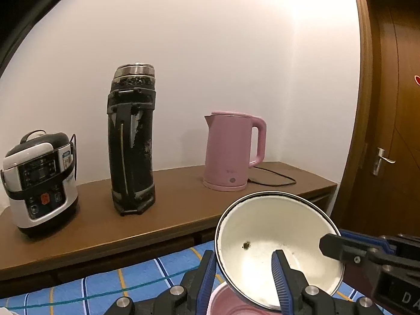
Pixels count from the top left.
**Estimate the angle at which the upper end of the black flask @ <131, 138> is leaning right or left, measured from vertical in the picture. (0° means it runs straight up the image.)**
1° left

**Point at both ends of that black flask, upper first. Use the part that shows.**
<136, 63> and <138, 214>

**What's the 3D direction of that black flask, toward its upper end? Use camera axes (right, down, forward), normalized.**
[0.04, -0.98, -0.18]

